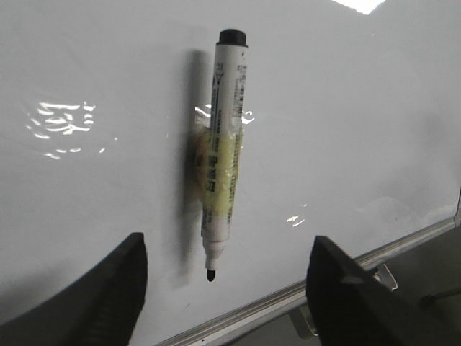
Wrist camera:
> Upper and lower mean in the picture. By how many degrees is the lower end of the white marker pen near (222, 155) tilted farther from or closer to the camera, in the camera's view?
farther by 13 deg
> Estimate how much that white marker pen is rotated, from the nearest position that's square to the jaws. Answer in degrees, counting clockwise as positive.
2
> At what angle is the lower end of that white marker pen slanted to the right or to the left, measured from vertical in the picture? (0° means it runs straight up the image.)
left by 4 deg
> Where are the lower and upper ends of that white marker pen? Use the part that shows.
(212, 280) and (231, 29)
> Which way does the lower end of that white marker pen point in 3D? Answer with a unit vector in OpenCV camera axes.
x=-0.08, y=0.97, z=0.25
